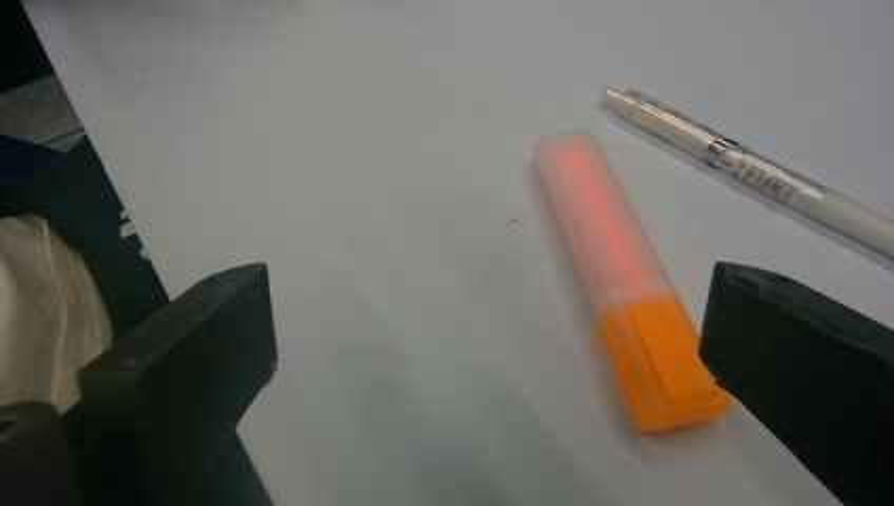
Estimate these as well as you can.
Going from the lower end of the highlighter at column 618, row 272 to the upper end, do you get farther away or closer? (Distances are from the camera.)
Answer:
Farther away
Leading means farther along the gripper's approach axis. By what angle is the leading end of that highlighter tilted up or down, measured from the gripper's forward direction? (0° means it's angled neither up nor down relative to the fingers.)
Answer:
Up by 38 deg
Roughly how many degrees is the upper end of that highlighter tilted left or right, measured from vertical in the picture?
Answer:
Left by 23 deg
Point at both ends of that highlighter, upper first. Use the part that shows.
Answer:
column 559, row 132 and column 683, row 428
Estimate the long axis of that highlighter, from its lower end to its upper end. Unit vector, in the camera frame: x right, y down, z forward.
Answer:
x=-0.15, y=-0.82, z=0.56
